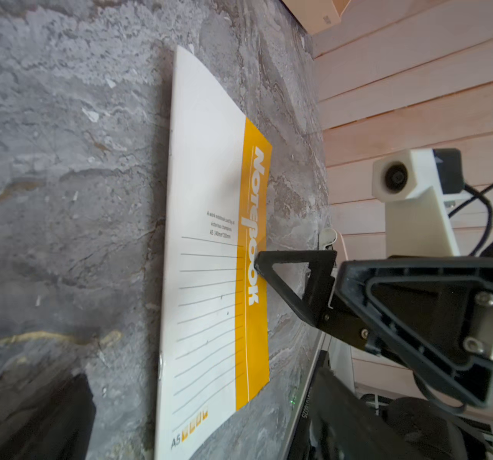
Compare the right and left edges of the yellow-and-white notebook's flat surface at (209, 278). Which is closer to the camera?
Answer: The left edge
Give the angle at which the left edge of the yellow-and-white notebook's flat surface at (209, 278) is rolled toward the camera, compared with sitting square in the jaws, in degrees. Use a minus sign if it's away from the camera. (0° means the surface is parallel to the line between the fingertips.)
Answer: 54
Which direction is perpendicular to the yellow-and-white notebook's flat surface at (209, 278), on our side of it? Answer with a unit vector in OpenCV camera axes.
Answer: (0.90, -0.01, -0.44)
